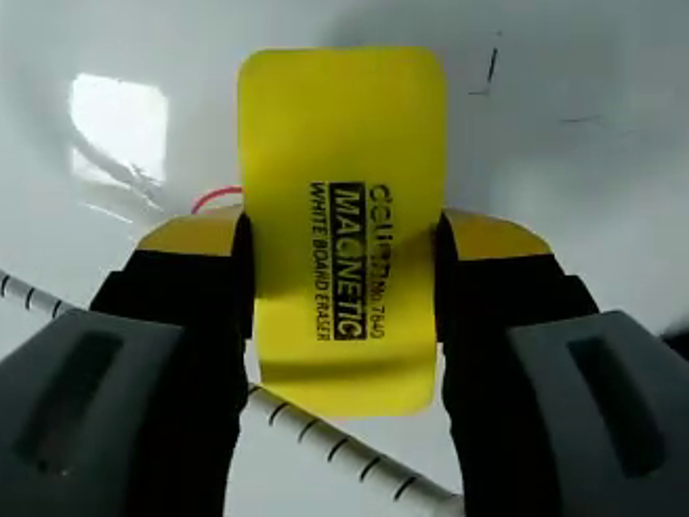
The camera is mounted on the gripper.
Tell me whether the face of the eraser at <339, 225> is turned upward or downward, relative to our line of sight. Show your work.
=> Normal (right, down, forward): (0.01, 0.37, -0.93)
Result: Down.
